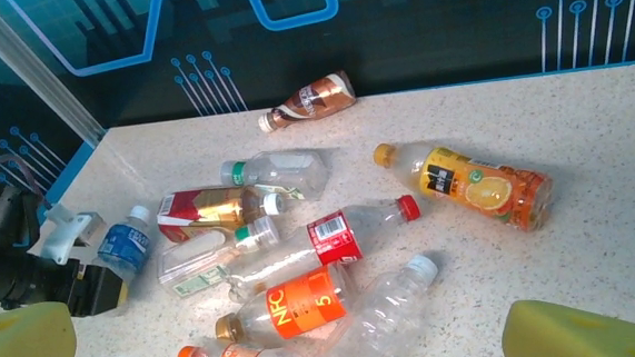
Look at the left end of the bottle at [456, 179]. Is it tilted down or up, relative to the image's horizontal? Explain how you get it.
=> Ends: left [374, 151]; right [550, 210]
Result: Up.
